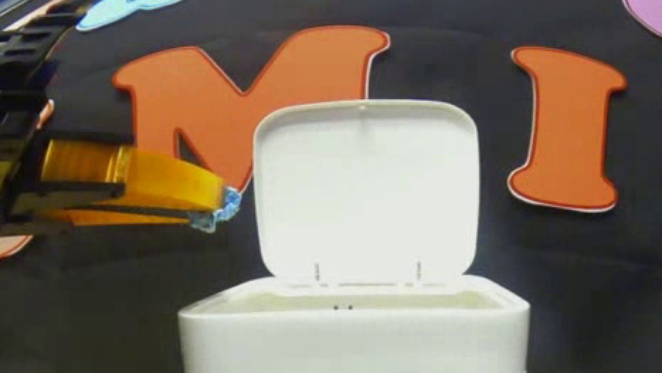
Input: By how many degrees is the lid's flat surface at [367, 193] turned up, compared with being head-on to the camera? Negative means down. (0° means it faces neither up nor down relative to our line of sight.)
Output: 2
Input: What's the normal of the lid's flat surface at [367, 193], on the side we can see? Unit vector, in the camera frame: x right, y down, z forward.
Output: x=-0.16, y=-0.05, z=-0.99
